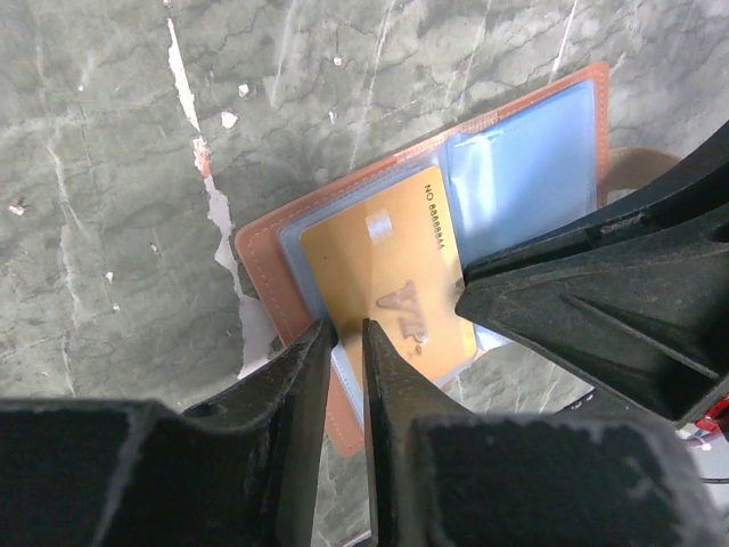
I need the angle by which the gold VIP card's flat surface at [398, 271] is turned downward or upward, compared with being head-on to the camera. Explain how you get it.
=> Normal (right, down, forward): [0.44, 0.33, -0.84]
Result: 22° downward
